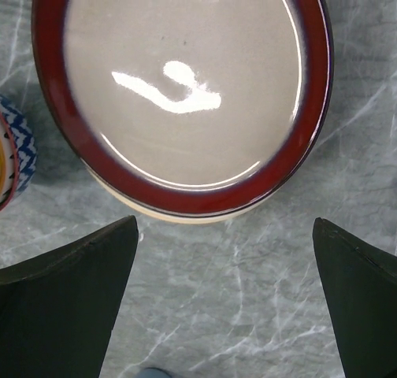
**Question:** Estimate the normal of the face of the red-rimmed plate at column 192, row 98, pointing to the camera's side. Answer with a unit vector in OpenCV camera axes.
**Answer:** [-0.38, 0.44, -0.81]

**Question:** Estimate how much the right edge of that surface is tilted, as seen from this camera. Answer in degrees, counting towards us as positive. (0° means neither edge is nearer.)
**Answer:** 24

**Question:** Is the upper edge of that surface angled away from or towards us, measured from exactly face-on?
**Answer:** towards us

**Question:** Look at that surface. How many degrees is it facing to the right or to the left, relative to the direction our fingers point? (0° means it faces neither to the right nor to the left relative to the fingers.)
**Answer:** 17° to the left

